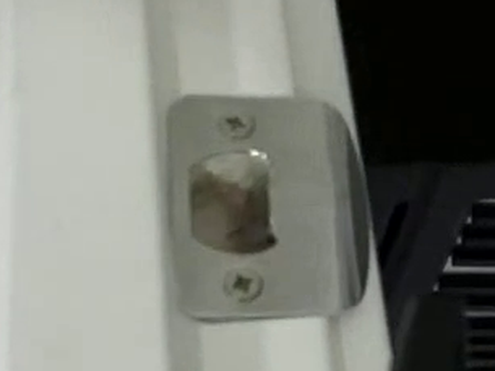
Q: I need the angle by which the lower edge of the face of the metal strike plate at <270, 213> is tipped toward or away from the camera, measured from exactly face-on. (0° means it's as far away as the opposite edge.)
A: toward by 21 degrees
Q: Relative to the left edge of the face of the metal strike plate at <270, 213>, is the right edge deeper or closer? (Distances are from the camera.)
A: deeper
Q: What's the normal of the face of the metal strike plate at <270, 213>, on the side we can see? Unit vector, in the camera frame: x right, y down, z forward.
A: [0.16, -0.37, -0.92]
